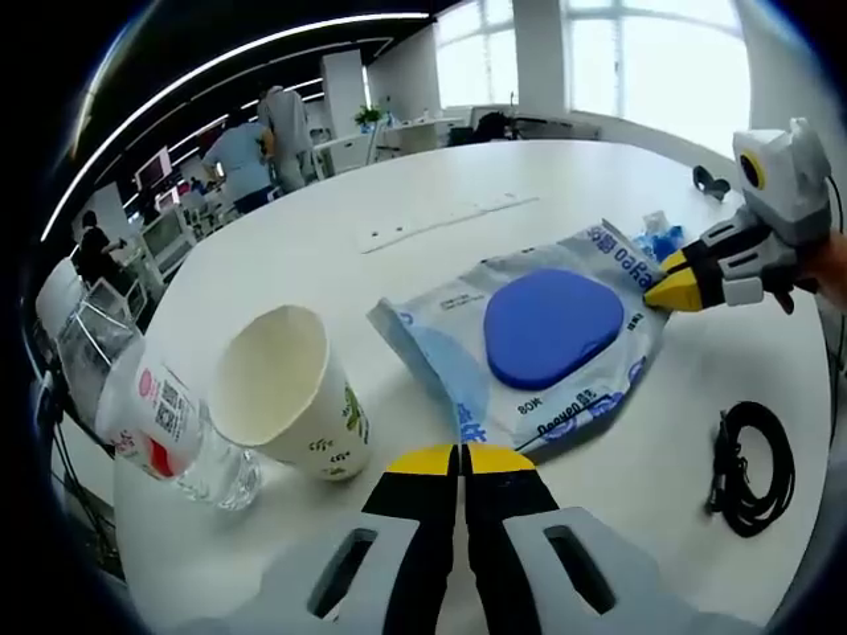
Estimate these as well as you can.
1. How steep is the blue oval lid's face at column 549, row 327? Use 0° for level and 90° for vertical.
9°
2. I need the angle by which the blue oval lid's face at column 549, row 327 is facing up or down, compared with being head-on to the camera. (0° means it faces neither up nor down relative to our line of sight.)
up by 37°
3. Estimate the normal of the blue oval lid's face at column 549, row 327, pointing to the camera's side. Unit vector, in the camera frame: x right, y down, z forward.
x=-0.13, y=-0.62, z=-0.78
